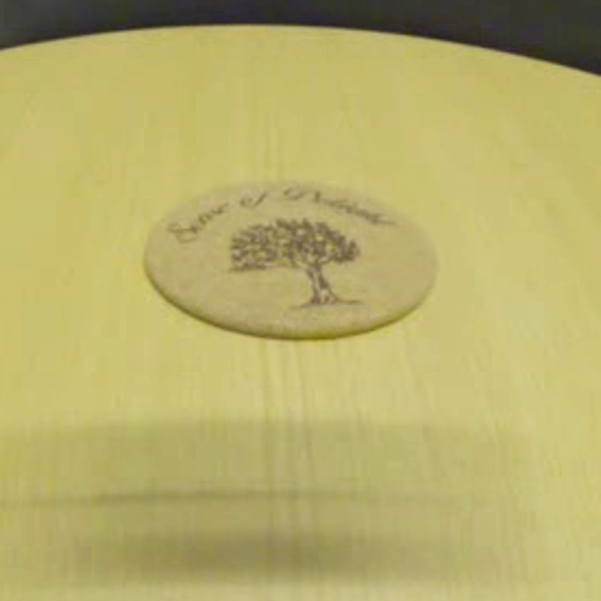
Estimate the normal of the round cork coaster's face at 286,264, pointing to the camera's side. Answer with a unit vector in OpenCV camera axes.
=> (0.09, -0.76, -0.64)
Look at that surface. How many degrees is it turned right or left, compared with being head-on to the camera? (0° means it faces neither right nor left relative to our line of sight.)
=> Right by 7 degrees.
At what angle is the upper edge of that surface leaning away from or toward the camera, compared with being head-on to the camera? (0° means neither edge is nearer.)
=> Away from the camera by 54 degrees.
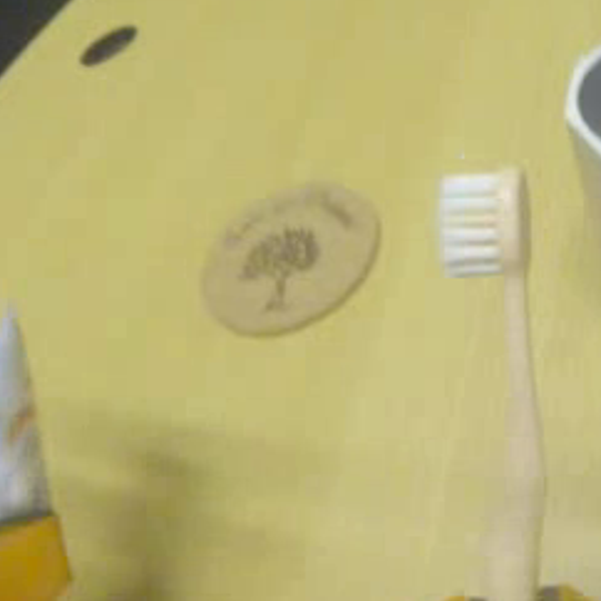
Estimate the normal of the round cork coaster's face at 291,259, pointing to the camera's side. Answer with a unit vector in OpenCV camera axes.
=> (-0.41, -0.57, -0.72)
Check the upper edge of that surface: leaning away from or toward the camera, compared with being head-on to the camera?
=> Away from the camera.
